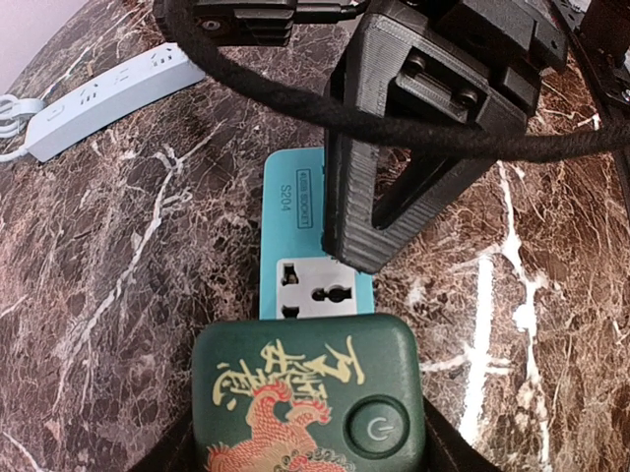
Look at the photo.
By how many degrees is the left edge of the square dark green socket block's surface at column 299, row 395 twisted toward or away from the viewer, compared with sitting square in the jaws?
1 degree toward the viewer
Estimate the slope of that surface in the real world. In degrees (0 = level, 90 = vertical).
5 degrees
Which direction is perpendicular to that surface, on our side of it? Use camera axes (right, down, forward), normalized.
(0.02, -0.44, -0.90)
